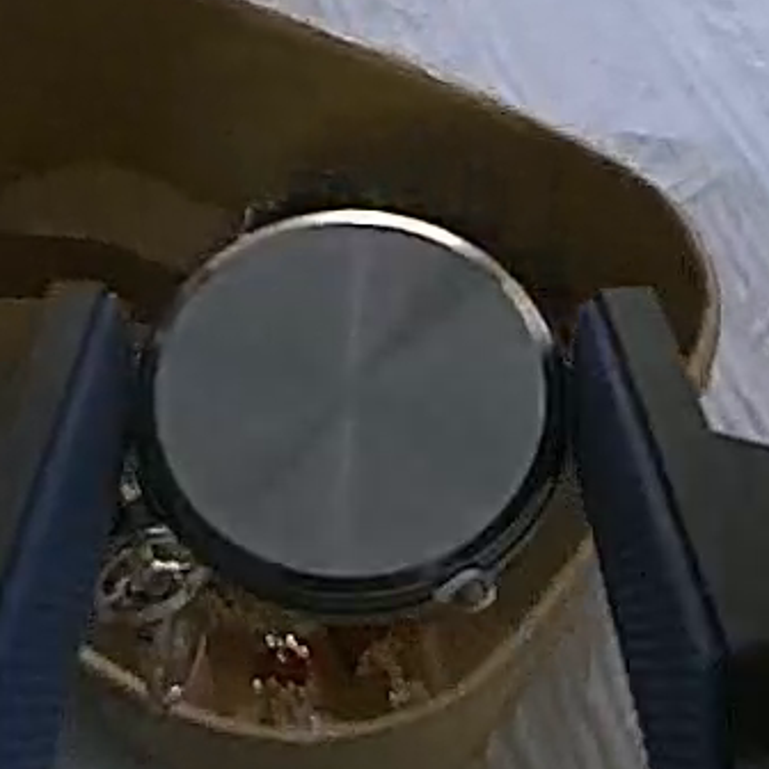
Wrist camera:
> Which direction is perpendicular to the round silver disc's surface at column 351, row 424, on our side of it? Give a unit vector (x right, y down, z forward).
[0.01, -0.26, -0.97]
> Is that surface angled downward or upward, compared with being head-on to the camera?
up
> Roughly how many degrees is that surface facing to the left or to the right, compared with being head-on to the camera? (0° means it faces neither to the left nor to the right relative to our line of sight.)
left by 1 degree
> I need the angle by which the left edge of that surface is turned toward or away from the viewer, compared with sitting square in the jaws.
away by 2 degrees
